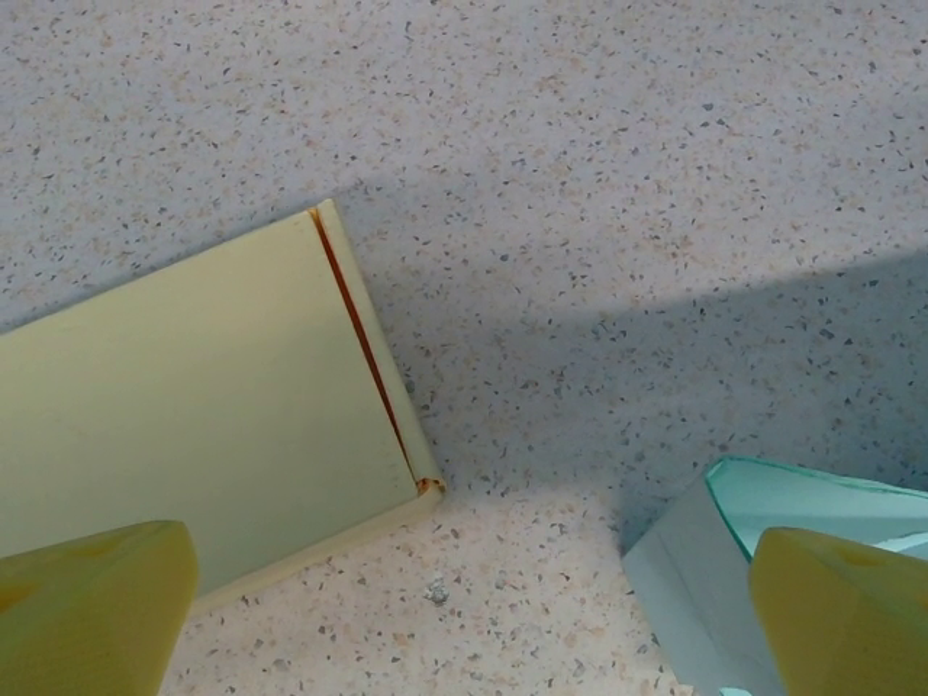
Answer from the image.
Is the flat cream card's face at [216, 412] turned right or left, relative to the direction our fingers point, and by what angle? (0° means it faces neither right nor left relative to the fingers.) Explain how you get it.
Normal (right, down, forward): x=-0.06, y=-0.31, z=-0.95
Fingers: x=0.02, y=-0.46, z=0.89
Result: 4 deg left
